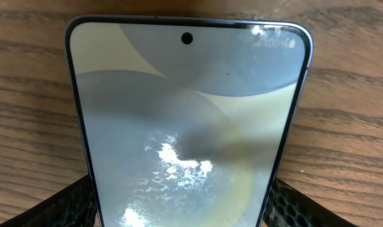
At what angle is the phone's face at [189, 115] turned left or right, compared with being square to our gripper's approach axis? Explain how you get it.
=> Normal (right, down, forward): x=0.01, y=0.43, z=-0.90
Fingers: x=-0.03, y=-0.44, z=0.90
Result: 1° left
